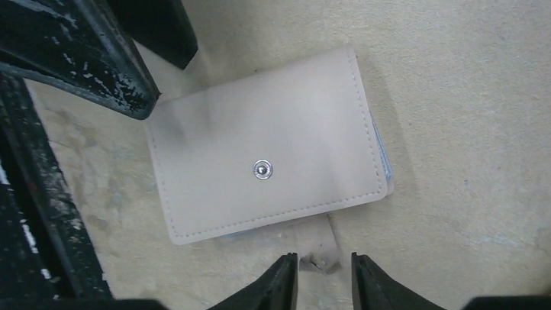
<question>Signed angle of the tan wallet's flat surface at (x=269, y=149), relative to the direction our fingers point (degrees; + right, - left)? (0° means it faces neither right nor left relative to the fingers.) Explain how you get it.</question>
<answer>Normal (right, down, forward): x=-0.25, y=0.03, z=-0.97
Fingers: x=0.11, y=-0.60, z=0.80
Result: -8</answer>
